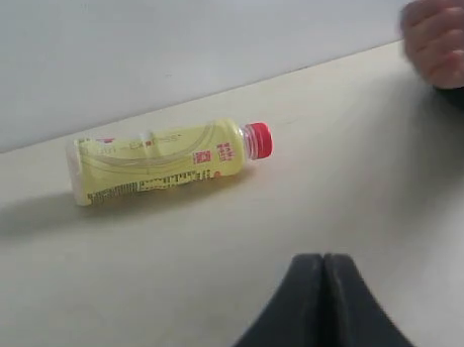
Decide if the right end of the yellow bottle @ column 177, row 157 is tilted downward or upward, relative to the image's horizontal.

Upward

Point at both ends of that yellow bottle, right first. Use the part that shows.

column 271, row 136 and column 70, row 181

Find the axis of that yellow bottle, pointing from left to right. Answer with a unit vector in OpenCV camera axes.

x=0.94, y=-0.24, z=0.22

